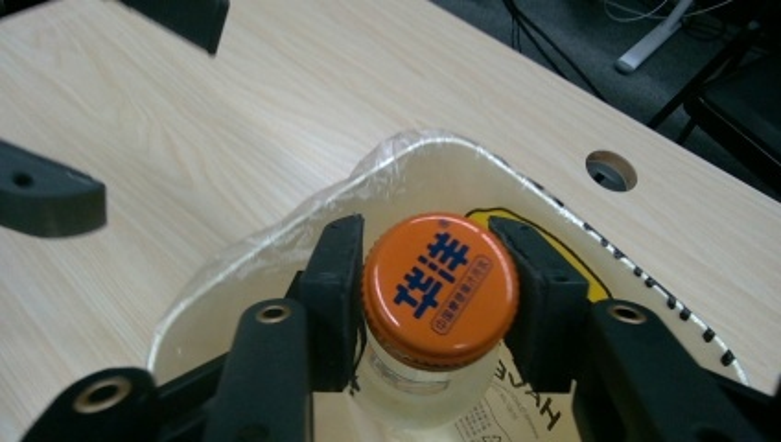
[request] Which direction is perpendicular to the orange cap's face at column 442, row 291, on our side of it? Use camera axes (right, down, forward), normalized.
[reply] (0.01, -0.40, -0.92)
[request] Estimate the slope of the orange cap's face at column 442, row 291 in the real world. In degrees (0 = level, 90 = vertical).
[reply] 9°
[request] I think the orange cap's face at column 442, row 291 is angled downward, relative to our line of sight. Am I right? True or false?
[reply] false
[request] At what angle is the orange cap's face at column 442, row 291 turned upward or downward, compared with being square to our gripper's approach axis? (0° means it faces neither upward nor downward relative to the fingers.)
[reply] 41° up
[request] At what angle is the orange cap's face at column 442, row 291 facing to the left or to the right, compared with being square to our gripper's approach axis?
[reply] 0°
